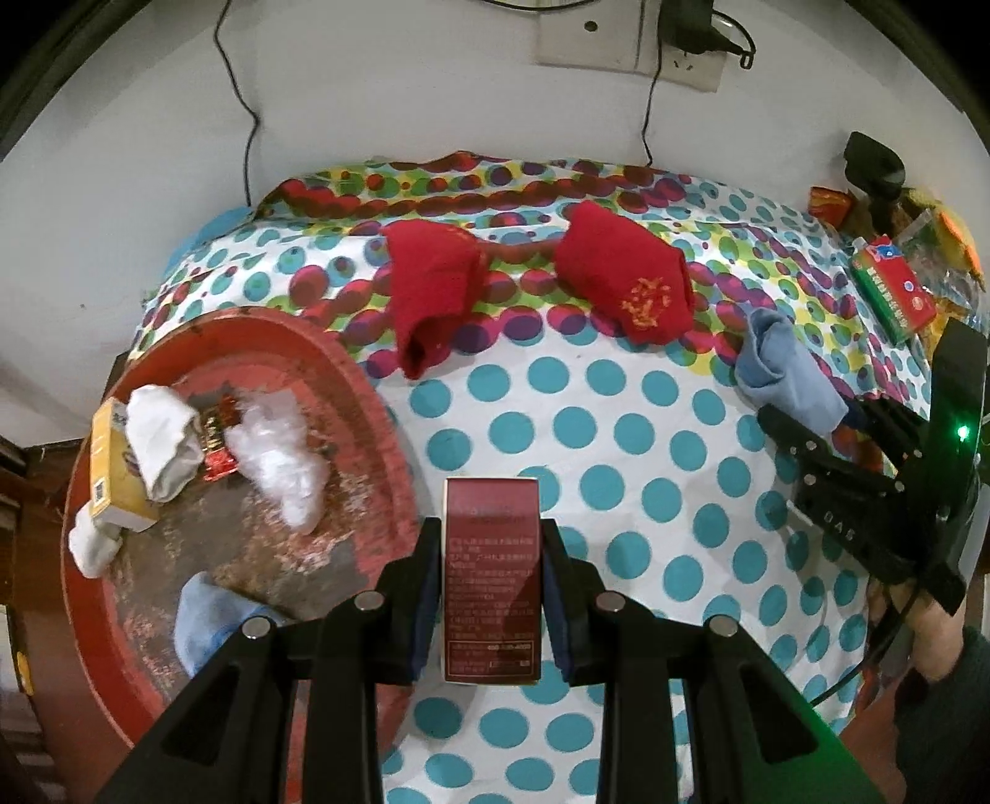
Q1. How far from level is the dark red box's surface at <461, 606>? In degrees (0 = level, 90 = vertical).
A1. 3 deg.

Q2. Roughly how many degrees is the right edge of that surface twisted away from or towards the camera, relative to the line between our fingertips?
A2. 1 deg towards the camera.

